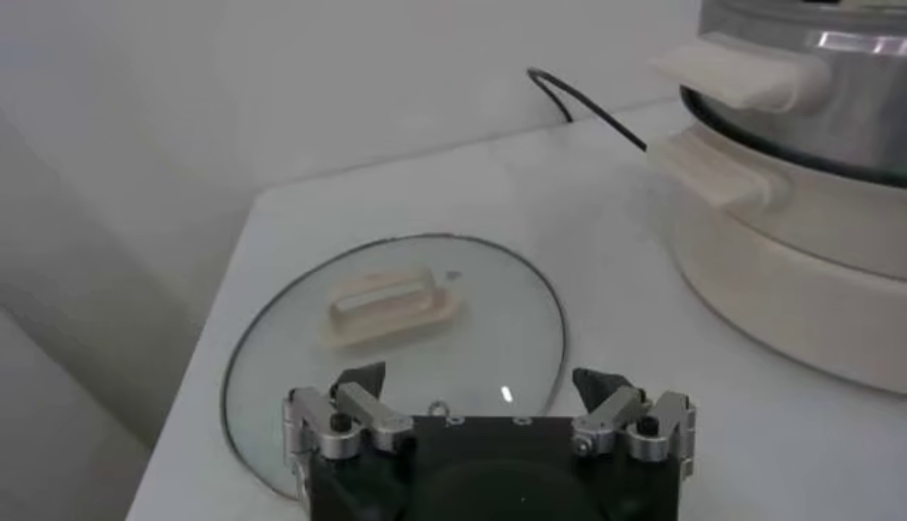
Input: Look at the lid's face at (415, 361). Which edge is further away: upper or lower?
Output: The upper edge.
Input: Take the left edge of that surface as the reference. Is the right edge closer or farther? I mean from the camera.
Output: Closer.
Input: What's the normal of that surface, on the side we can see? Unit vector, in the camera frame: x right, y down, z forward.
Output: (-0.15, -0.76, -0.64)
